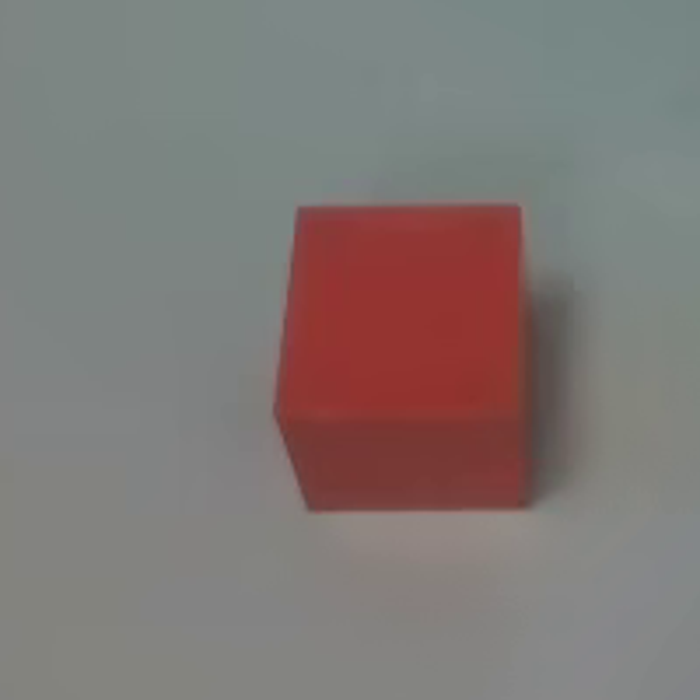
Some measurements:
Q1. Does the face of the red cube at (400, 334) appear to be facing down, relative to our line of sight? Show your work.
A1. Normal (right, down, forward): x=-0.13, y=-0.47, z=-0.88
Result: No.

